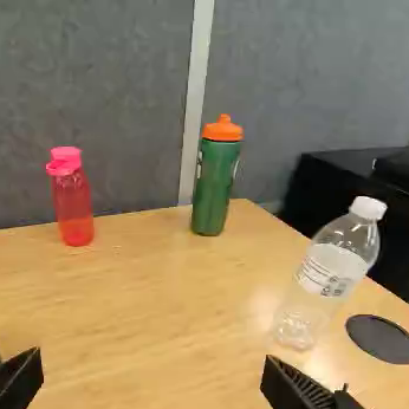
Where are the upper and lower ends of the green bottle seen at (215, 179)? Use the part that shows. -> (225, 114) and (206, 235)
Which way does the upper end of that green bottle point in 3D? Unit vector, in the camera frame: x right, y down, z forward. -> (0.11, -0.93, -0.36)
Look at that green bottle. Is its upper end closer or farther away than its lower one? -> closer
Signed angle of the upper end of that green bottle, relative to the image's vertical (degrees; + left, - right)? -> -9
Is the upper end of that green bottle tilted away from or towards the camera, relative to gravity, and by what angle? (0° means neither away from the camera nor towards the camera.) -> away from the camera by 2 degrees
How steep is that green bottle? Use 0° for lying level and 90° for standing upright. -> 88 degrees
